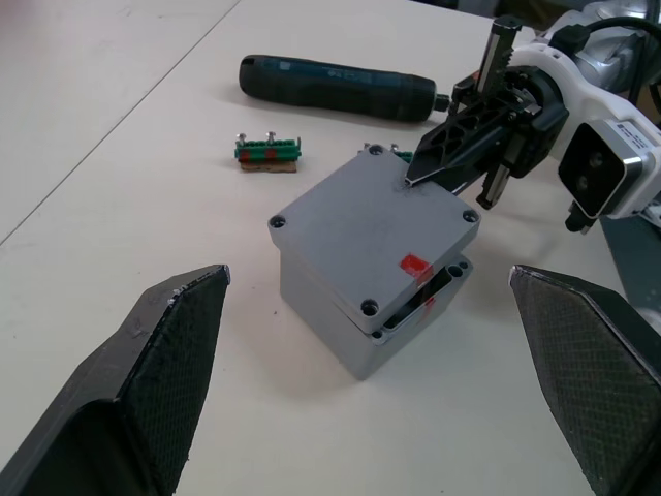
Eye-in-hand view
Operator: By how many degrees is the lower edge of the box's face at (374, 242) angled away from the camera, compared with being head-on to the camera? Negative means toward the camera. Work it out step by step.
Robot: Normal (right, down, forward): x=0.00, y=-0.54, z=-0.84
Result: -34
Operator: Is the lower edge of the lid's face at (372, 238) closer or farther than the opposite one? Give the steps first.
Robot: Normal (right, down, forward): x=0.00, y=-0.55, z=-0.84
Result: closer
